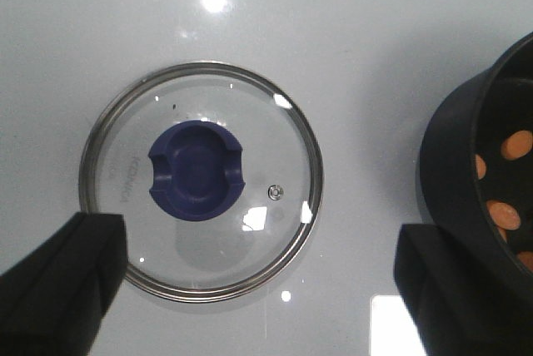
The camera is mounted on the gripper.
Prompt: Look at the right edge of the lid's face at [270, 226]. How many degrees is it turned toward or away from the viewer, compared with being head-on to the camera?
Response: 3 deg away

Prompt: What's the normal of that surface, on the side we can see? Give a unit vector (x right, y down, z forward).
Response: (0.05, -0.08, -1.00)

